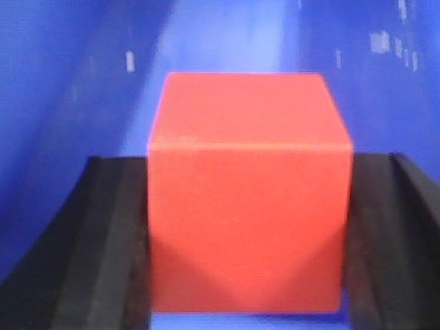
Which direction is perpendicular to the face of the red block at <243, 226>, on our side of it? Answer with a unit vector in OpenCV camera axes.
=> (0.03, 0.54, -0.84)
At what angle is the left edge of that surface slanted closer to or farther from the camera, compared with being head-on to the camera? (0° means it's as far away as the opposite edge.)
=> 5° closer.
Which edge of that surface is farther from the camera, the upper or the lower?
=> Lower.
